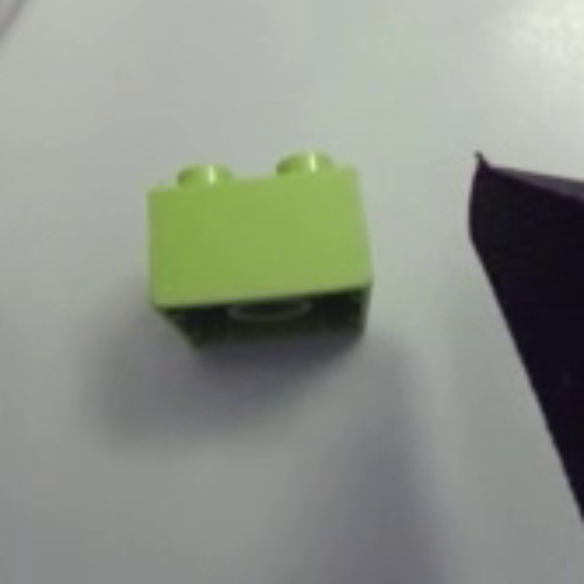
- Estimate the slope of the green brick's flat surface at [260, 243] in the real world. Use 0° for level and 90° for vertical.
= 0 degrees
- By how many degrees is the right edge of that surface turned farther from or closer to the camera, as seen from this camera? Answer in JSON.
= {"direction": "closer", "degrees": 5}
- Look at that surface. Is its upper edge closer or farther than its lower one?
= Farther
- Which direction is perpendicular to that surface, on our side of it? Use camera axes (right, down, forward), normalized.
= [-0.05, -0.23, -0.97]
